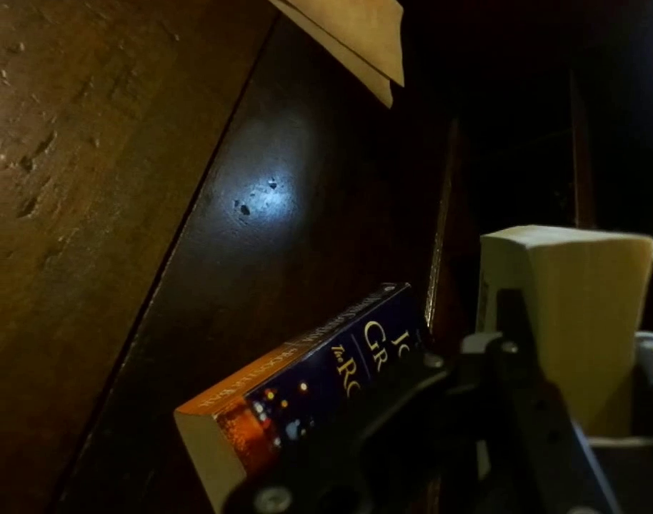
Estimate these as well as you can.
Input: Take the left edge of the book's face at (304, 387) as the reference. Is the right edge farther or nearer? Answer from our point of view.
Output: Farther
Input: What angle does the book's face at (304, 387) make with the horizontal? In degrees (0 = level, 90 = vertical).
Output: 6 deg
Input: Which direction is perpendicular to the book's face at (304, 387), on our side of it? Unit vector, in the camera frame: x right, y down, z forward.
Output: [0.70, -0.31, -0.65]
